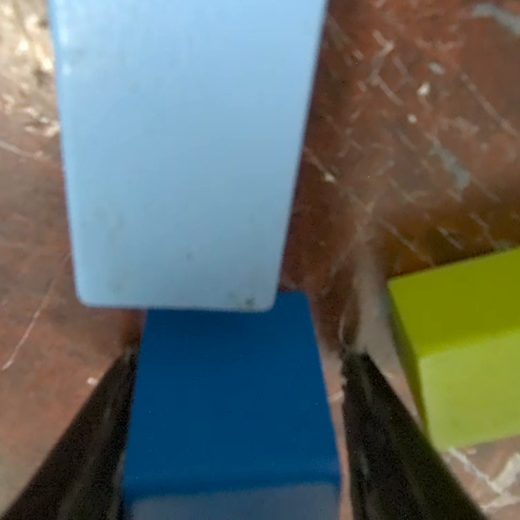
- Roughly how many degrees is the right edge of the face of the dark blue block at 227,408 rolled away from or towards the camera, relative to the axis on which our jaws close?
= away by 3 degrees
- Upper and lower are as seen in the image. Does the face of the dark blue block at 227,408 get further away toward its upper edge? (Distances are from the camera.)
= yes
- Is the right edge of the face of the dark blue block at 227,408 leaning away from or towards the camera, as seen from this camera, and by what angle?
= away by 2 degrees
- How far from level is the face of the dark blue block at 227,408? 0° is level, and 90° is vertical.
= 89 degrees
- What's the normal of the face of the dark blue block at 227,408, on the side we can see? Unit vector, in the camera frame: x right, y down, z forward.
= x=0.07, y=-0.68, z=-0.73
